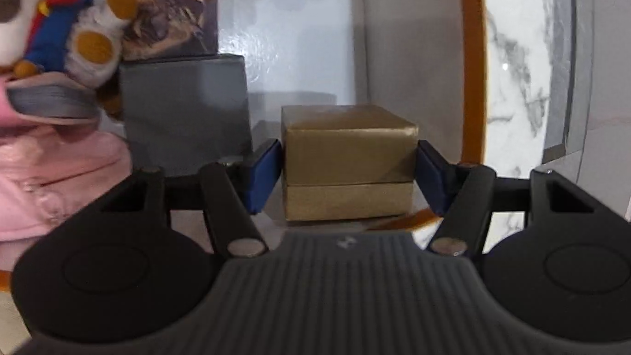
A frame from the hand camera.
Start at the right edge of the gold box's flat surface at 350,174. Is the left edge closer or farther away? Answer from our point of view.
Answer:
closer
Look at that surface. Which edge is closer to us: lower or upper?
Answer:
upper
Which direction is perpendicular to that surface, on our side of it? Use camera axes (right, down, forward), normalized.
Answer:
(0.07, 0.35, -0.93)
